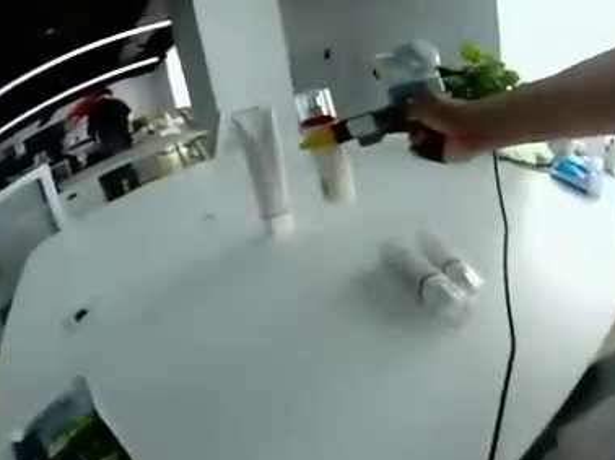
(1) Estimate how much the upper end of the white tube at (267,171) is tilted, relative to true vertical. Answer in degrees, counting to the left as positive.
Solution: 2
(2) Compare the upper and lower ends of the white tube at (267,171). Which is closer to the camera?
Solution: Upper
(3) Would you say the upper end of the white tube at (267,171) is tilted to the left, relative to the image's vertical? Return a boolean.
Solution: True
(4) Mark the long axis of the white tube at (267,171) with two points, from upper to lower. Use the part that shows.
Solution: (252,107) and (282,236)
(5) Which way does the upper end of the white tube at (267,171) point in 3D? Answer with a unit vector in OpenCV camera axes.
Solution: (-0.15, -0.90, -0.40)
